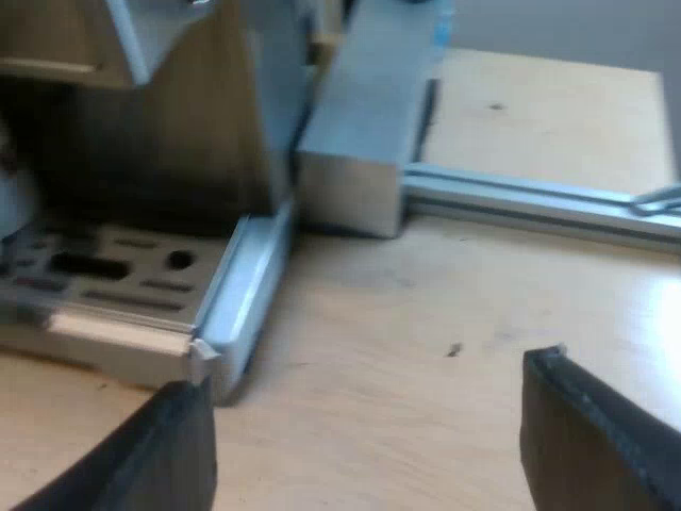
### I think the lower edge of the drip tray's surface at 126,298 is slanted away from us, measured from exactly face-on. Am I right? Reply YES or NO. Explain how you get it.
Normal (right, down, forward): (0.00, -0.66, -0.75)
Result: NO

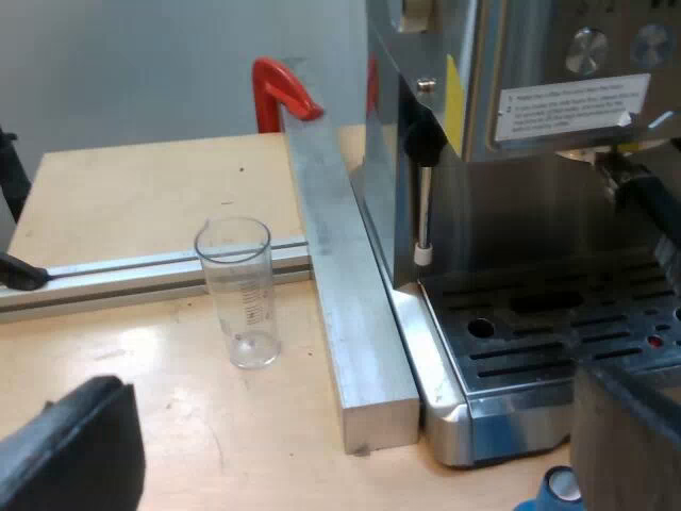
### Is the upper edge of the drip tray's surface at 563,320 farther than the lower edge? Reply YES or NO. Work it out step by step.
Normal (right, down, forward): (-0.03, -0.75, -0.66)
Result: YES

